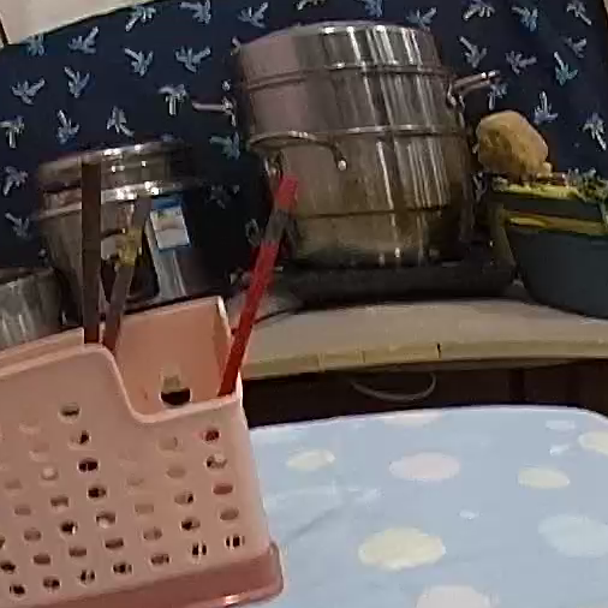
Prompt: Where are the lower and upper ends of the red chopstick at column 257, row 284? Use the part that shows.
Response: column 223, row 397 and column 292, row 173

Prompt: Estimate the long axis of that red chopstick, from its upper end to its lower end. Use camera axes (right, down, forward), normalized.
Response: x=-0.29, y=0.94, z=-0.17

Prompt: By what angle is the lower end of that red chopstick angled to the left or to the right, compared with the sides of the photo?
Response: 17° left

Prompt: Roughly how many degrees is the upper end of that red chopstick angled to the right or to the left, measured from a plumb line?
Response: 29° right

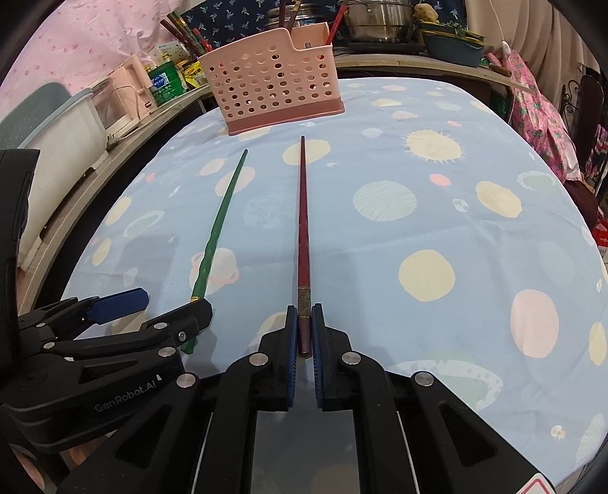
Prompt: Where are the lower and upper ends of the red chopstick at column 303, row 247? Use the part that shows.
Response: column 304, row 358 and column 302, row 136

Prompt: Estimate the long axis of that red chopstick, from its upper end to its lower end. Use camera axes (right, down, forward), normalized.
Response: x=0.01, y=0.77, z=-0.64

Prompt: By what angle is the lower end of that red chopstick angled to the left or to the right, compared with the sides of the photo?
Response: 1° right

